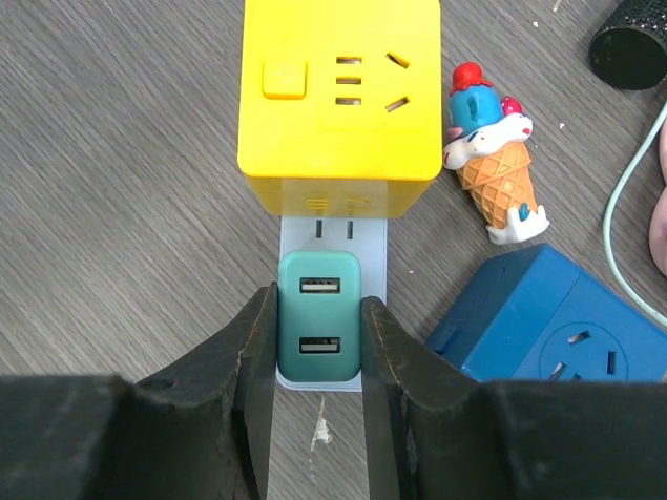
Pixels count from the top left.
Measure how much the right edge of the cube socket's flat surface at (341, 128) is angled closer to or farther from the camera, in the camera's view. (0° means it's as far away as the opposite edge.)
farther by 3 degrees
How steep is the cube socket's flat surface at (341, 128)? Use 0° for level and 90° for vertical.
1 degree
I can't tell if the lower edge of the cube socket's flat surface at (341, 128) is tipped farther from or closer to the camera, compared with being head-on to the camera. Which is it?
closer
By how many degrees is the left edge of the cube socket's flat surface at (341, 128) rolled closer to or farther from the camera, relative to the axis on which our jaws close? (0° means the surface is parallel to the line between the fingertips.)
closer by 2 degrees
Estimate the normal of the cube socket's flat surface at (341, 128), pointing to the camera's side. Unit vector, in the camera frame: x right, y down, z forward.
x=0.04, y=-0.11, z=-0.99
